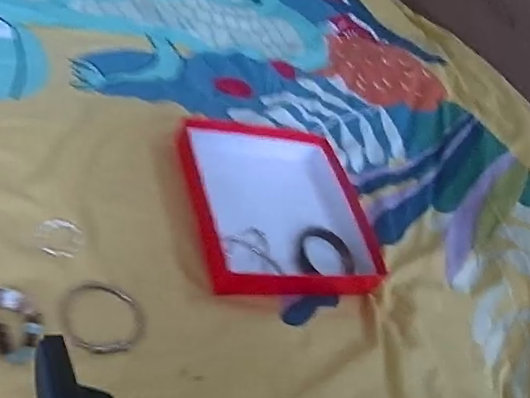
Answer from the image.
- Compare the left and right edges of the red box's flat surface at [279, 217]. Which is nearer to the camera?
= Left
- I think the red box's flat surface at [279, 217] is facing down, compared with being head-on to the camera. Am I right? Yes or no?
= No
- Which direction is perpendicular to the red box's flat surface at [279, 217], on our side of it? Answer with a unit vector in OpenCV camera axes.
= [0.41, -0.66, -0.63]
